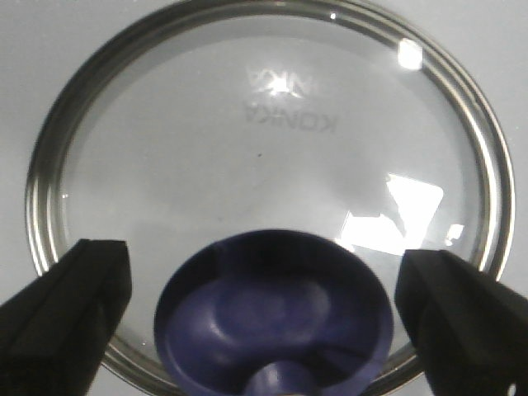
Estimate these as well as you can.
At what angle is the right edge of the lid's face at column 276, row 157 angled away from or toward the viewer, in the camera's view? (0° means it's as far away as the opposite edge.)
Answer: 2 degrees away
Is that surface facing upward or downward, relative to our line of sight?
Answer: Down
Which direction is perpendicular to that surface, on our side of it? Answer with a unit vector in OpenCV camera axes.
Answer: [0.01, 0.37, -0.93]
